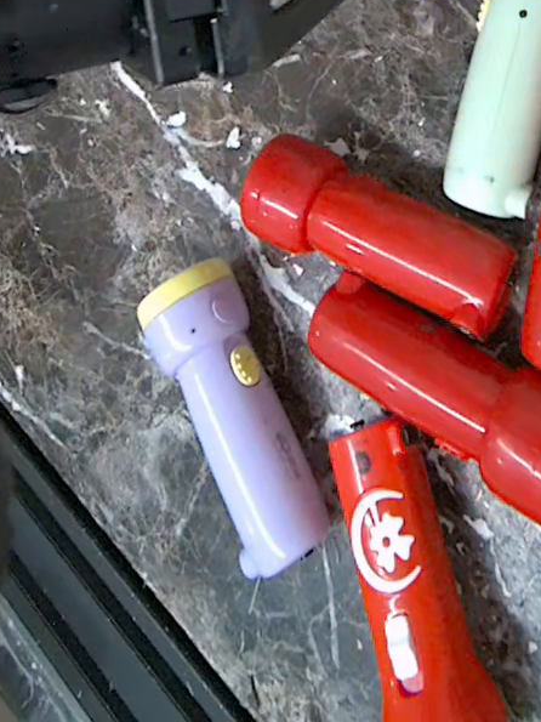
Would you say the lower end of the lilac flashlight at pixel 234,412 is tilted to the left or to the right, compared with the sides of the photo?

Right.

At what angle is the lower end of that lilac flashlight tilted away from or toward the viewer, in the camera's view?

0°.

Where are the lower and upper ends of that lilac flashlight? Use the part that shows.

298,560 and 175,277

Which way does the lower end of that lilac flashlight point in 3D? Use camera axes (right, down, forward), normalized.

x=0.48, y=0.88, z=-0.03

